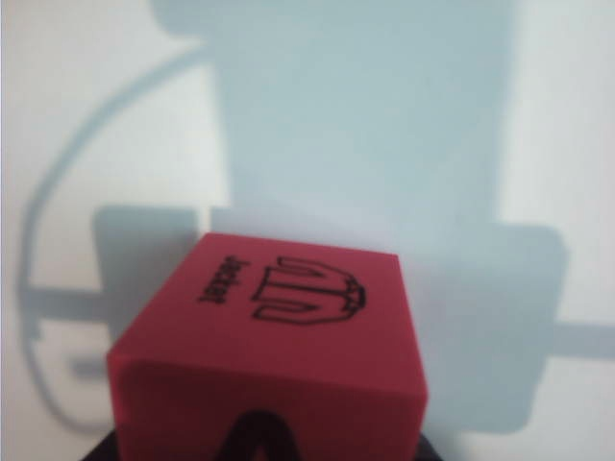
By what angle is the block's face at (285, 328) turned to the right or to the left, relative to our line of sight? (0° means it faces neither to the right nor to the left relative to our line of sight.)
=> 8 degrees to the right
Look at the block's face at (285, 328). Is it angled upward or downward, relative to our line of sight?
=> Upward
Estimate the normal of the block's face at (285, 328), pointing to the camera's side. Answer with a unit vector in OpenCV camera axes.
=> x=0.10, y=-0.92, z=-0.39
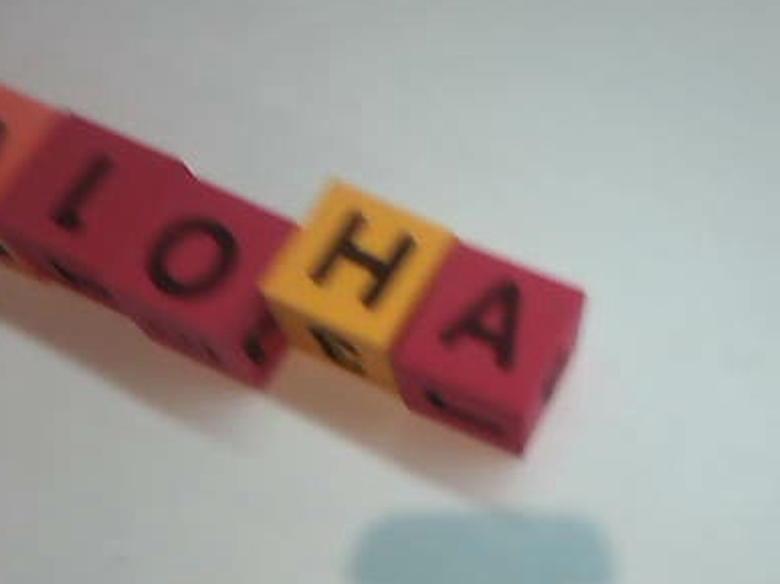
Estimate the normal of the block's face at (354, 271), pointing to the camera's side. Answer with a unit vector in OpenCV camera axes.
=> x=-0.13, y=-0.46, z=-0.88
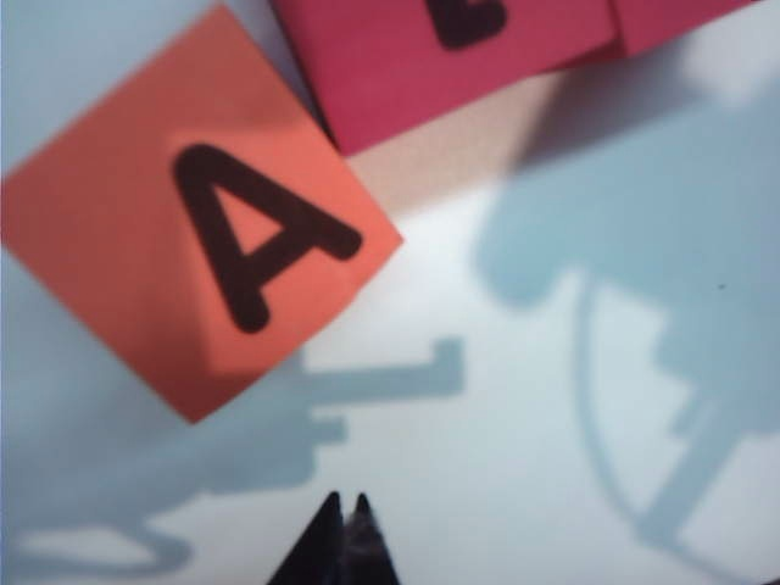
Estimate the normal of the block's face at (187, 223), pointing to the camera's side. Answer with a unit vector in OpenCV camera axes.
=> x=0.11, y=0.28, z=-0.95
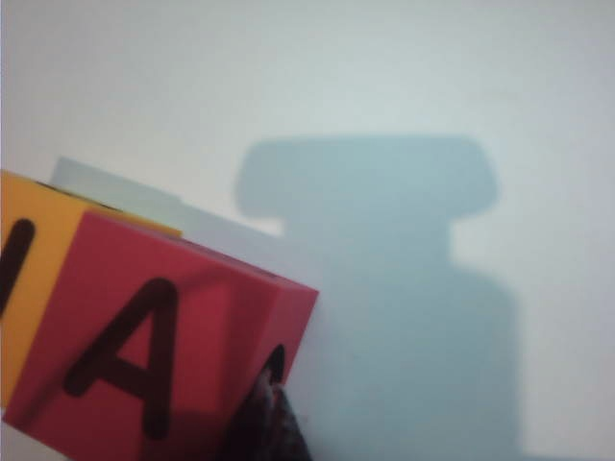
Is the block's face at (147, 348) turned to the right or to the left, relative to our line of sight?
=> To the left
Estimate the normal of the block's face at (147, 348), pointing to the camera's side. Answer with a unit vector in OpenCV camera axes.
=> x=-0.18, y=-0.16, z=-0.97
